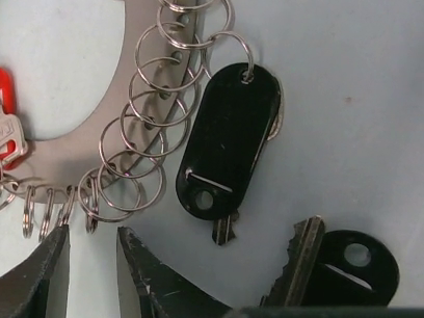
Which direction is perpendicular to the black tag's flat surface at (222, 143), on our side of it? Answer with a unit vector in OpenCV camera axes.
x=-0.37, y=-0.01, z=-0.93
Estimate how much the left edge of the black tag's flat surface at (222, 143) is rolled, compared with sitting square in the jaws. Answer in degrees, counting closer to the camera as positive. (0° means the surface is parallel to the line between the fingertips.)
-37
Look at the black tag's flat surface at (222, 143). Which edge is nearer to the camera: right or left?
The right edge.
